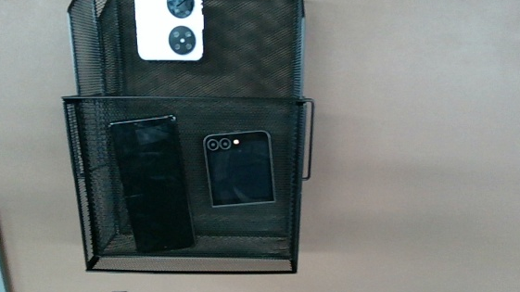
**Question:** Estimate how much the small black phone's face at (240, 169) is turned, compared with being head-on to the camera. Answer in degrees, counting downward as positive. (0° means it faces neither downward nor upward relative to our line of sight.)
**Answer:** 15

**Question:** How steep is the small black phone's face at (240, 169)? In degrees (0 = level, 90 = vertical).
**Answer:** 1°

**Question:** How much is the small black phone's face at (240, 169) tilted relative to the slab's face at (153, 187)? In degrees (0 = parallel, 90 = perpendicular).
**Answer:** 3°

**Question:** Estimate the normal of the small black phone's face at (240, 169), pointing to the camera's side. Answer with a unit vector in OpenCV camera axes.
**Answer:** x=0.00, y=0.19, z=-0.98

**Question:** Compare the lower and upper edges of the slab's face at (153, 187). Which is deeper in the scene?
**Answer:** lower

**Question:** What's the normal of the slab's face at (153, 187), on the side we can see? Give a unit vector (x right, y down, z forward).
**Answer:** x=0.04, y=0.21, z=-0.98

